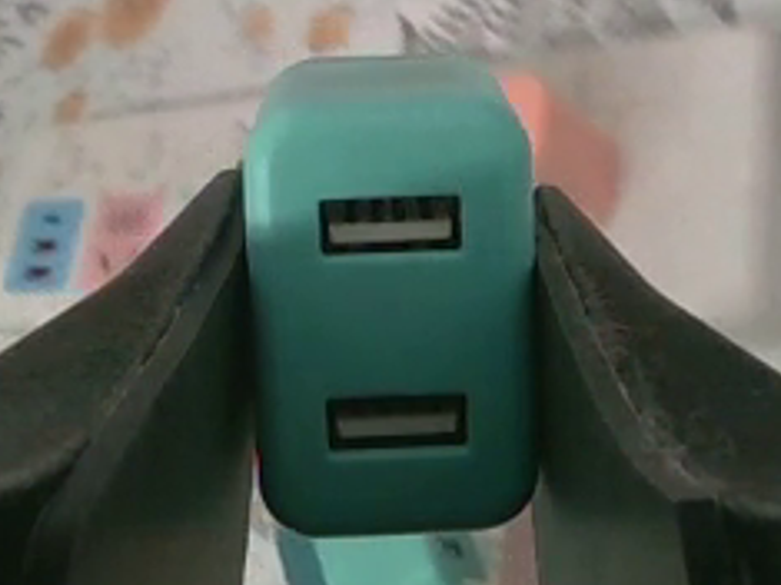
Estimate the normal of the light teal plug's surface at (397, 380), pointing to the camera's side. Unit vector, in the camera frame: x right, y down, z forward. x=-0.01, y=0.30, z=-0.95
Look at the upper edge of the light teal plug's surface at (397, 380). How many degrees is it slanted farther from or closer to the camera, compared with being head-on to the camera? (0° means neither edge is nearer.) 21 deg closer
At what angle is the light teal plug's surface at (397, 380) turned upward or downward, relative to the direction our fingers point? 43 deg up
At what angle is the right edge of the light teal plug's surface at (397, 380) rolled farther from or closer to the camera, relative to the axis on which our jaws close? 0 deg
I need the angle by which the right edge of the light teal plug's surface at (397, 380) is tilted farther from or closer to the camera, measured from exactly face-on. 1 deg closer
